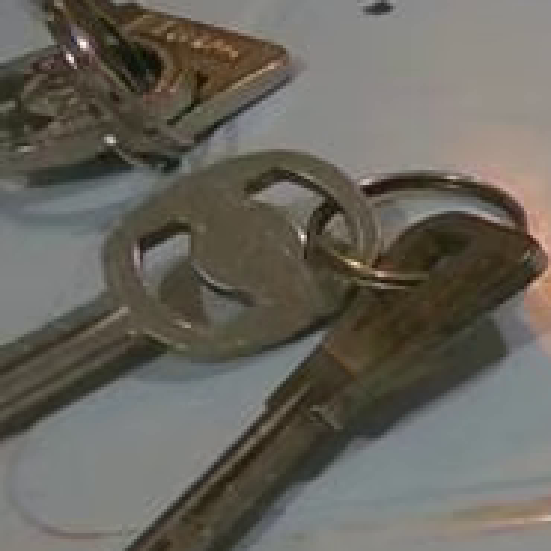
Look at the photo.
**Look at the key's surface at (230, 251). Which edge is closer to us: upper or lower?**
the lower edge

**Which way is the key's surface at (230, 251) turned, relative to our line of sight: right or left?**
left

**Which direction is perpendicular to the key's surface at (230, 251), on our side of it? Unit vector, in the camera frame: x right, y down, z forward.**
x=-0.25, y=-0.61, z=-0.75

